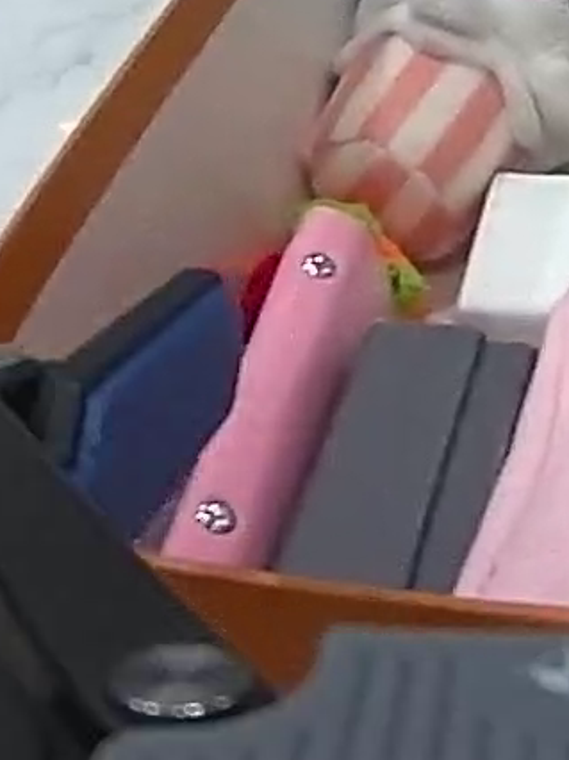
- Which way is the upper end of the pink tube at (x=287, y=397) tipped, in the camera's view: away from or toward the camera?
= away
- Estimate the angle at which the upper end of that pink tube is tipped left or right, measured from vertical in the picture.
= right by 21°
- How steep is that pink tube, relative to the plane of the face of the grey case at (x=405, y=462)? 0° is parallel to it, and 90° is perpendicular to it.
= 5°
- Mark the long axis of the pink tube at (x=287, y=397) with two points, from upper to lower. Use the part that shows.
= (x=359, y=214) and (x=217, y=580)
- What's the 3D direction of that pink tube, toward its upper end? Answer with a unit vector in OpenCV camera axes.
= (0.29, -0.71, 0.65)
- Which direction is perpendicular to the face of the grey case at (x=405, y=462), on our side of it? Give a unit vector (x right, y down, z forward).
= (-0.20, -0.77, -0.61)
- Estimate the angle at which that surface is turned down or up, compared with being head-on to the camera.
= up by 47°
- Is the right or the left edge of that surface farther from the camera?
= left
